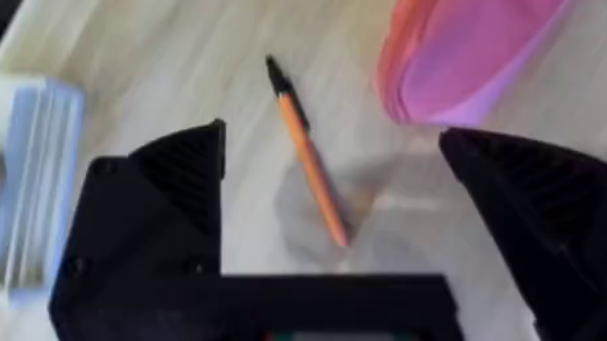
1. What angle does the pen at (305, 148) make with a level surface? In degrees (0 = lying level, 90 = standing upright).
1°
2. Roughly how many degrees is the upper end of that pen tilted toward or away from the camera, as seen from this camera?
away from the camera by 12°
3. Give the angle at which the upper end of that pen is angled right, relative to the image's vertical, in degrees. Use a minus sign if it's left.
-21
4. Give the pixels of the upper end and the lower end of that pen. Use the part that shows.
(270, 55) and (343, 247)
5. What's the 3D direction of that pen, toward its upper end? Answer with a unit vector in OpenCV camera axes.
x=-0.33, y=-0.93, z=0.16
